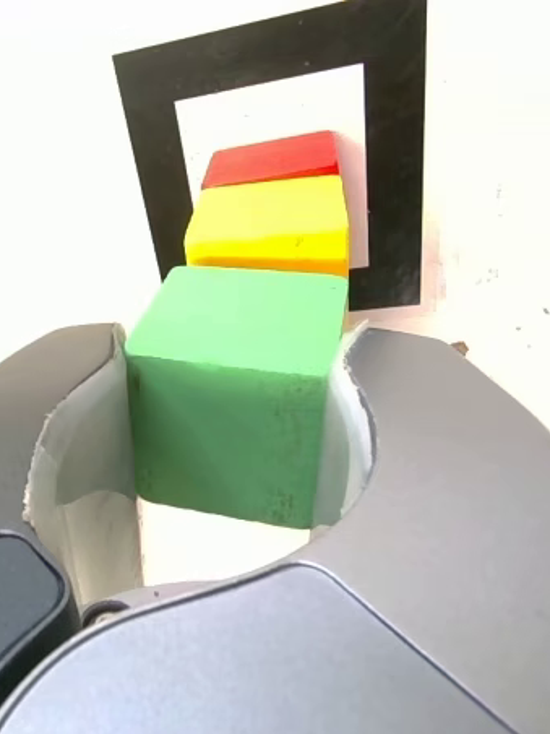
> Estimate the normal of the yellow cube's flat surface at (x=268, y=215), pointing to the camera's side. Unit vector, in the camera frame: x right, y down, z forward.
x=-0.04, y=-0.81, z=-0.58
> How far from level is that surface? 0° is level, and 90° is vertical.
88 degrees
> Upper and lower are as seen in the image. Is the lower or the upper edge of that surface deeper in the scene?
Upper
